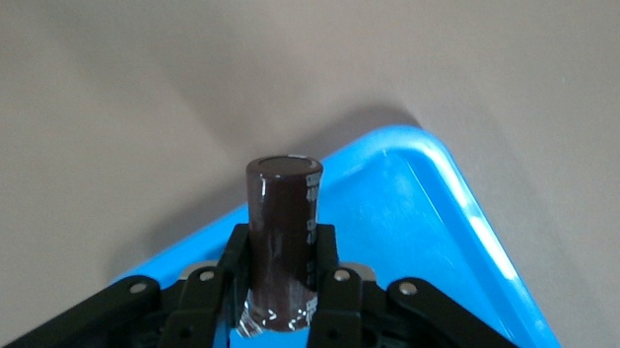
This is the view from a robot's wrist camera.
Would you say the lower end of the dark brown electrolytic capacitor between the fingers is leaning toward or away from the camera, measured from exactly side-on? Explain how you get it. Ends: lower 282,330; upper 283,155
Axis, upper to lower (right, down, forward): [-0.01, 0.97, 0.24]
Result: away
